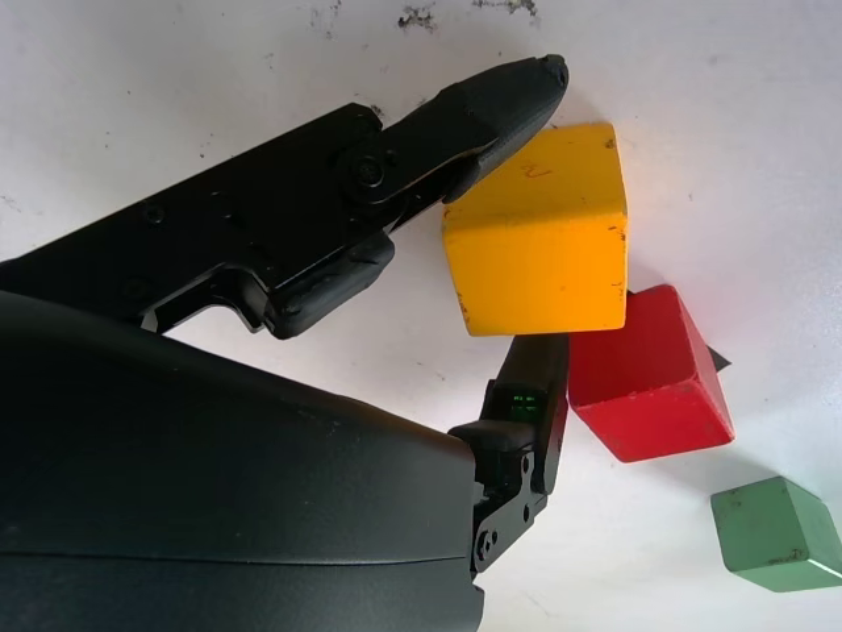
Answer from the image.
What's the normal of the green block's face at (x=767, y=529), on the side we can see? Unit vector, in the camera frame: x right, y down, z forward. (-0.82, -0.43, -0.37)
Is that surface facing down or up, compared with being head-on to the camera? Up
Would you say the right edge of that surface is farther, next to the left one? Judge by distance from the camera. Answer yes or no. No
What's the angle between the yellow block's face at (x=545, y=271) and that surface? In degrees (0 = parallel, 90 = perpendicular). 84 degrees
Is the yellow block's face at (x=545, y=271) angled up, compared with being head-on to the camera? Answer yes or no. No
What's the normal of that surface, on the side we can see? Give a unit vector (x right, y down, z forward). (-0.18, 0.69, -0.71)
